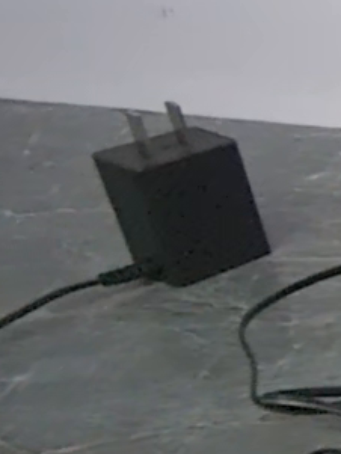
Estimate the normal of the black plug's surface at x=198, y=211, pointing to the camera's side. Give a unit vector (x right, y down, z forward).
[0.41, 0.29, -0.86]
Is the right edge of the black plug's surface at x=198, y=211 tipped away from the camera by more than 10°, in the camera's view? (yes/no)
yes
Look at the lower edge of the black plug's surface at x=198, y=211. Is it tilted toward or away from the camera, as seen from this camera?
away
